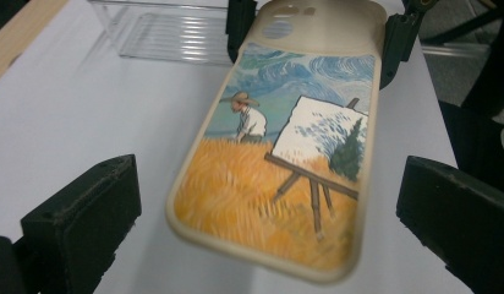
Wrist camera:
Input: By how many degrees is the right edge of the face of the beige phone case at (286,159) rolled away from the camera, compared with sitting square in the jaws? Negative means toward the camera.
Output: -3
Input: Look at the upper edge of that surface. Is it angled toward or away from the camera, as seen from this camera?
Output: away
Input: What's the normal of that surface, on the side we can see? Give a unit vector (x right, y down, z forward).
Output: (-0.03, -0.47, -0.88)
